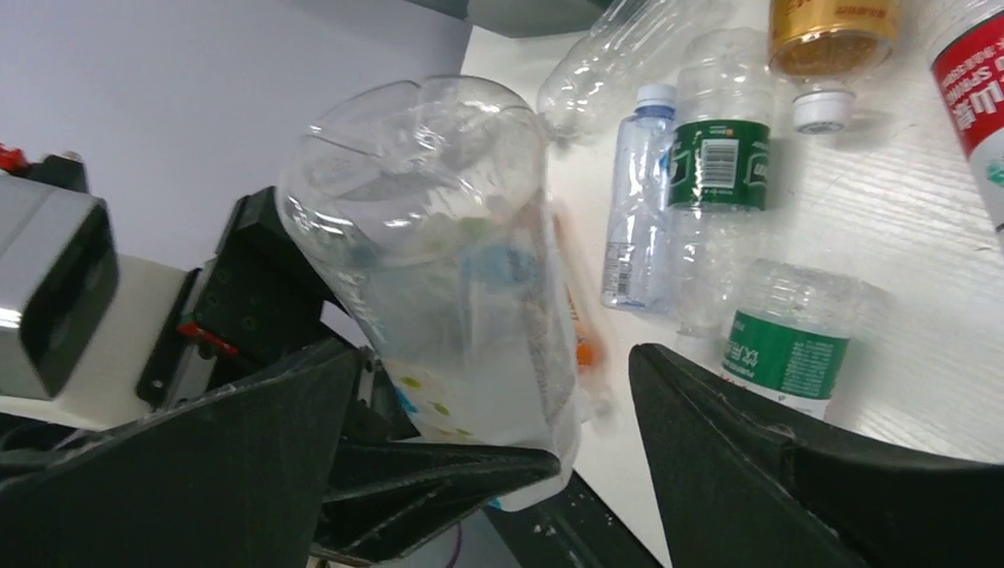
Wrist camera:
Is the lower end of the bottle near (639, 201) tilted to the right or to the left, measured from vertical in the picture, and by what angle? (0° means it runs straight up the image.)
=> 5° to the left
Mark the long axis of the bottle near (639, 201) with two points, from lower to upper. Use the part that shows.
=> (630, 310) and (648, 84)
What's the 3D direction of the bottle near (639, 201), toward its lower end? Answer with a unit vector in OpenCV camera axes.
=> [-0.10, 0.99, -0.05]
